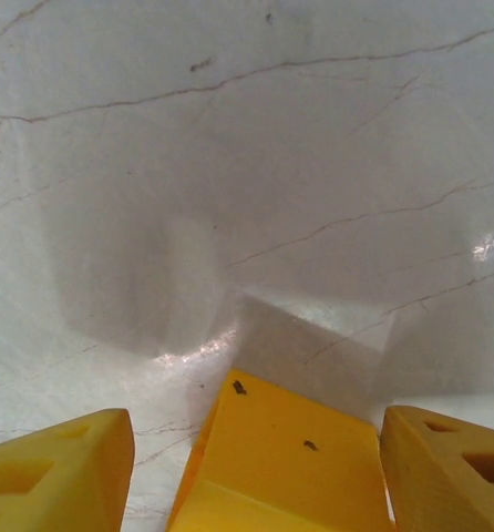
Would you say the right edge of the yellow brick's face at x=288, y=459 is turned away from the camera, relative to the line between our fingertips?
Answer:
Yep
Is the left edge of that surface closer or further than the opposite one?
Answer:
Closer
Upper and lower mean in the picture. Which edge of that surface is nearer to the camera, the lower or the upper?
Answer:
The lower edge
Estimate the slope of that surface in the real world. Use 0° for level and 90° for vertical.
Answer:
87 degrees
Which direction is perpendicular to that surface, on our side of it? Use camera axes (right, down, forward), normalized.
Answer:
(0.35, -0.86, -0.38)
